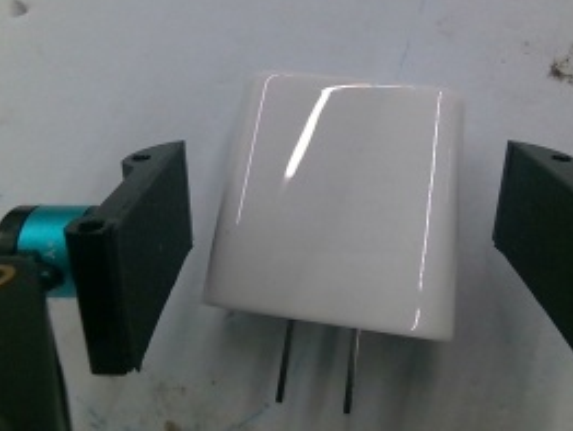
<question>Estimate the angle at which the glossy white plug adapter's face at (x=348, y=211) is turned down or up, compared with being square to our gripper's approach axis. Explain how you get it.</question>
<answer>Normal (right, down, forward): (-0.14, -0.15, -0.98)
Fingers: (0.03, -0.39, 0.92)
Result: 32° up.</answer>
